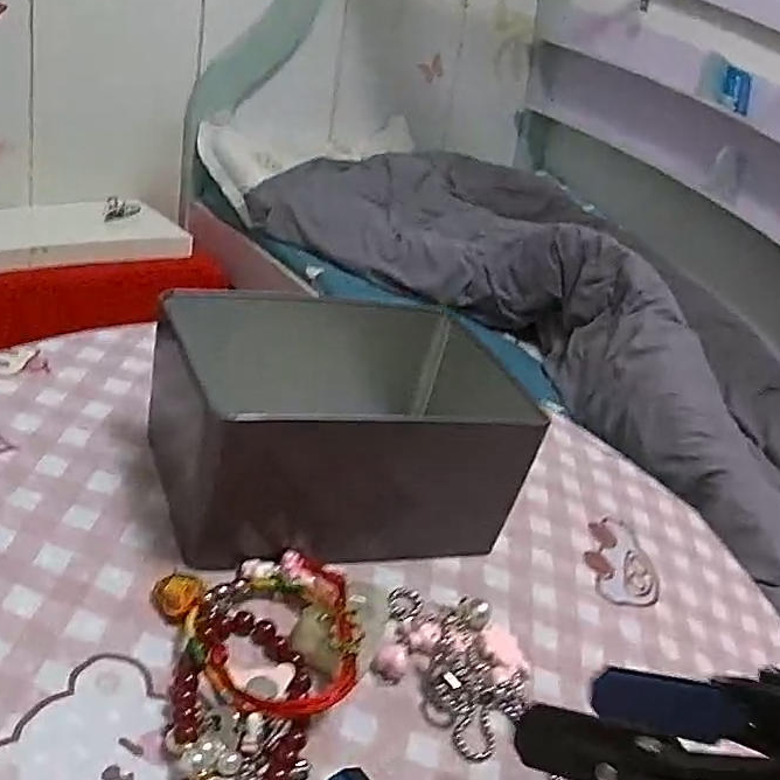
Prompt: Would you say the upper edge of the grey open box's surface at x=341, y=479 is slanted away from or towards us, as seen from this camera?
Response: towards us

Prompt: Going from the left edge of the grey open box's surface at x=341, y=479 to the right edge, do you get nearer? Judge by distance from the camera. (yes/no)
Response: no

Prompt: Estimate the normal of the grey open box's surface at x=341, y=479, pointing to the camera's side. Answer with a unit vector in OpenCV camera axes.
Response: [0.41, 0.53, -0.74]

